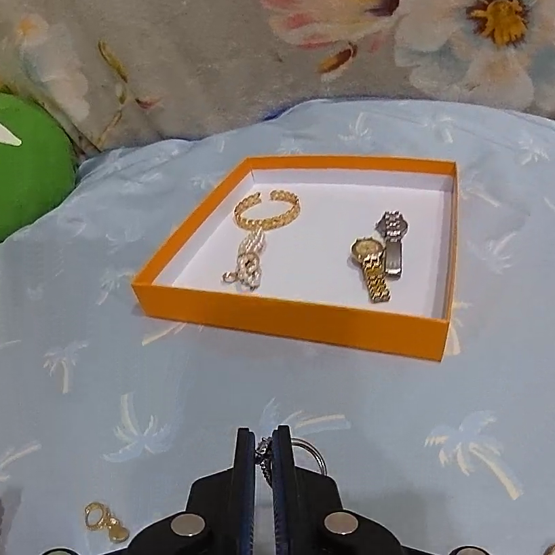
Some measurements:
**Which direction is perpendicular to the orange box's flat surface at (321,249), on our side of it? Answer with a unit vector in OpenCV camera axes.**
[-0.18, -0.77, -0.62]

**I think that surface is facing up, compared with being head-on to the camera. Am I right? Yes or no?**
Yes

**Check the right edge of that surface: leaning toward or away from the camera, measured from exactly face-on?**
Toward the camera

